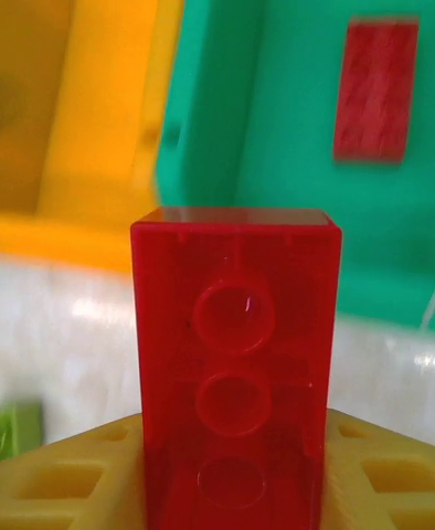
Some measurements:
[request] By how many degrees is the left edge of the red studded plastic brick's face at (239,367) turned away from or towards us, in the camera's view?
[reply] Away from us by 2 deg.
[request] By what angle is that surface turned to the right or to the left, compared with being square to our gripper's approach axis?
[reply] To the left by 4 deg.
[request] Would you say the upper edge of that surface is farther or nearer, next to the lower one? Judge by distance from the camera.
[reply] Nearer.
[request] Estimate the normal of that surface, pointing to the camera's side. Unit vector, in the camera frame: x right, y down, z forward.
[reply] [-0.08, 0.19, -0.98]
